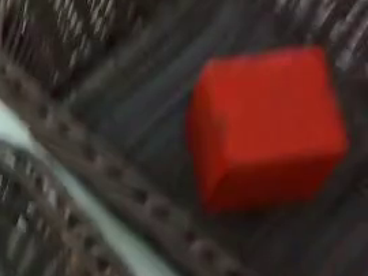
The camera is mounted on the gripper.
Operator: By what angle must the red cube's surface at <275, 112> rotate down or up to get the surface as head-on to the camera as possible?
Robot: turn it down by 28 deg
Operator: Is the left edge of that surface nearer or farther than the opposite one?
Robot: nearer
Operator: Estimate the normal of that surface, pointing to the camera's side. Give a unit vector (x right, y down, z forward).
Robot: [0.18, -0.44, -0.88]
